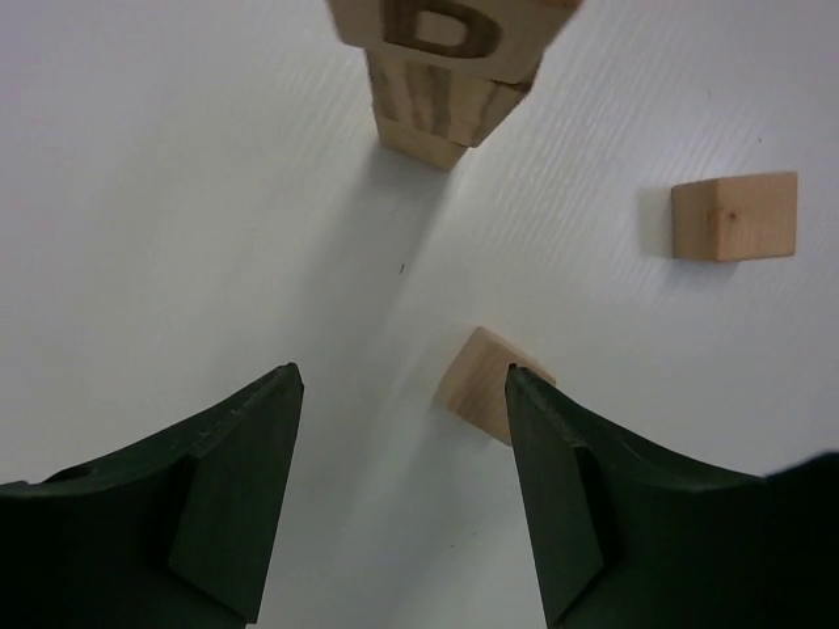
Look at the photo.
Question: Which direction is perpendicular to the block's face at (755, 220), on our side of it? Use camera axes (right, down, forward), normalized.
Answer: (0.01, 0.15, -0.99)

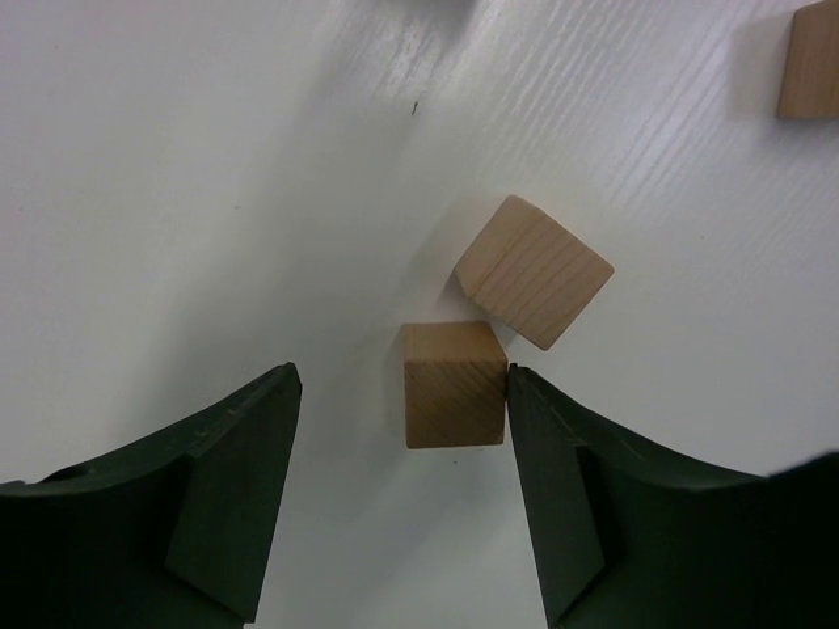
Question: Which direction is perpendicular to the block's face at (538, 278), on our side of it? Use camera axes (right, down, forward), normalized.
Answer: (0.00, 0.30, -0.95)

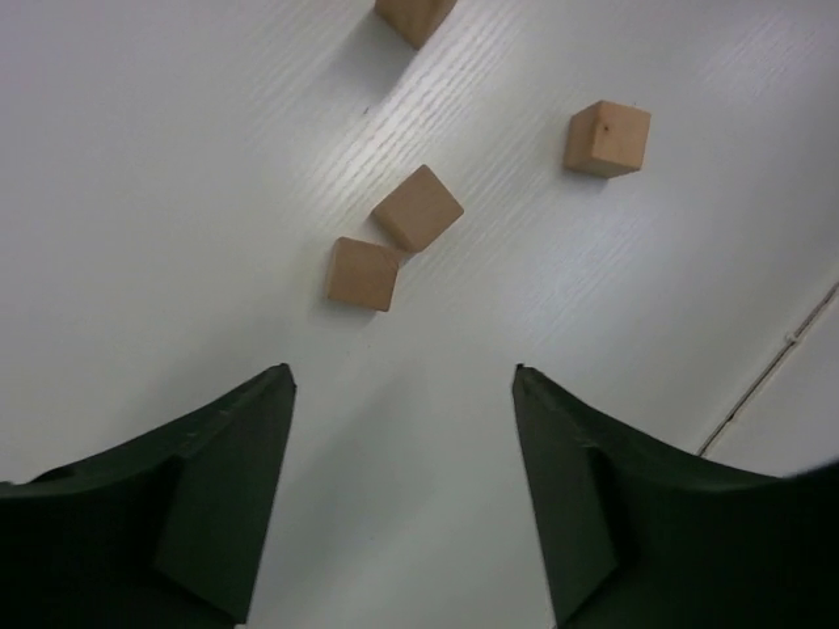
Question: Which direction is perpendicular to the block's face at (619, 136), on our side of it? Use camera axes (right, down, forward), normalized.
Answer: (0.18, 0.10, -0.98)

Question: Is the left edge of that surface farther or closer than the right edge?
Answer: Closer

